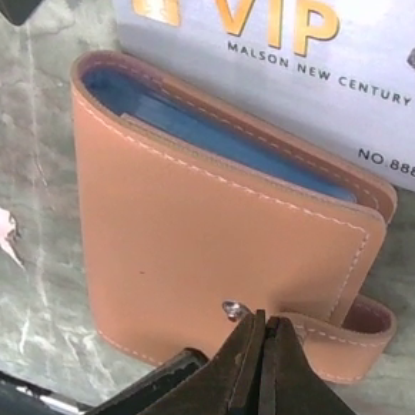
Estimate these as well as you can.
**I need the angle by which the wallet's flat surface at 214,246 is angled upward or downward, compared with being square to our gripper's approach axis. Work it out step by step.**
Normal (right, down, forward): (-0.44, 0.65, -0.62)
Fingers: (0.09, -0.72, 0.69)
Result: Up by 2 degrees

